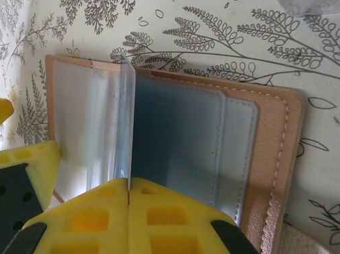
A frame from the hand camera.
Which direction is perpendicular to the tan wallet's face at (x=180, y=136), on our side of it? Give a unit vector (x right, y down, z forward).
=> (-0.62, 0.15, -0.77)
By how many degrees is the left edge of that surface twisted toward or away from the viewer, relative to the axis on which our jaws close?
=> 48° away from the viewer.
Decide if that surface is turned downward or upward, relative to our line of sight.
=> Downward.
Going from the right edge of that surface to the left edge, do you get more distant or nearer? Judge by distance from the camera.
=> More distant.
